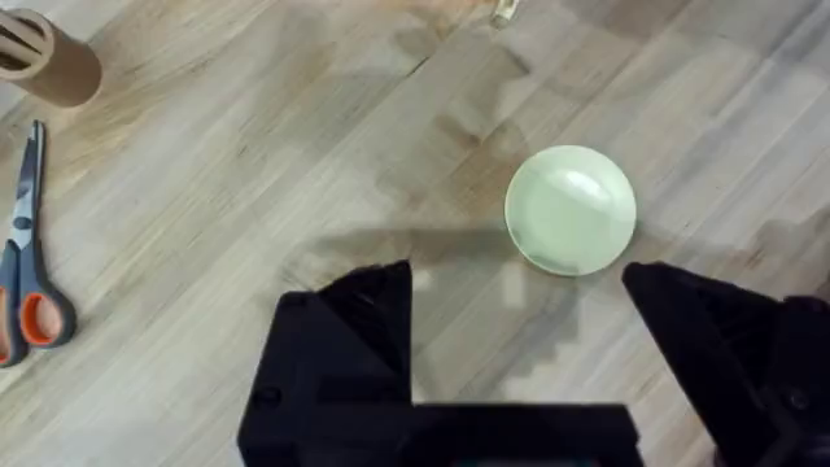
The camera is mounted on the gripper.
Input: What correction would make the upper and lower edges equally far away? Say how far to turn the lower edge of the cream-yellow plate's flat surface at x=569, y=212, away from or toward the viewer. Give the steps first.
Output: Normal (right, down, forward): (-0.02, -0.06, -1.00)
Result: Turn it 6° away from the viewer.
